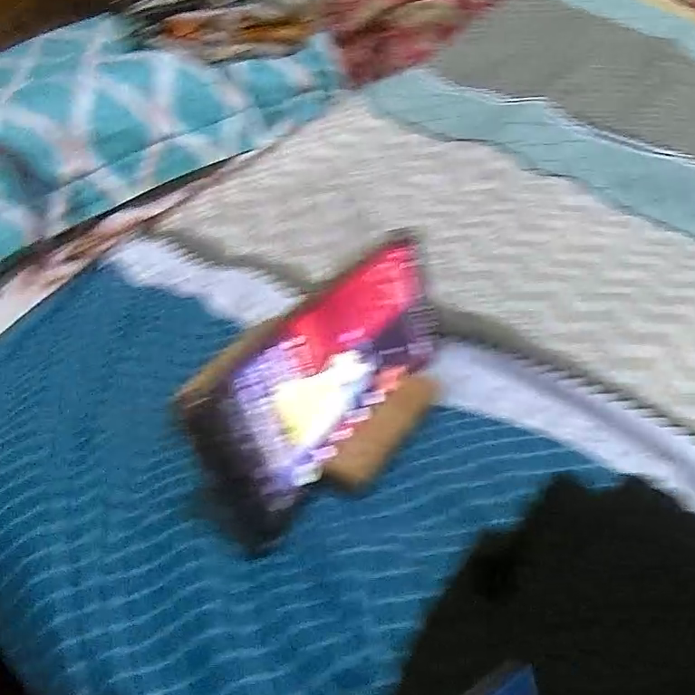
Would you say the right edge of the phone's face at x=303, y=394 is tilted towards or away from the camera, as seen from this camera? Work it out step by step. Normal (right, down, forward): [0.75, 0.05, -0.66]
Result: away
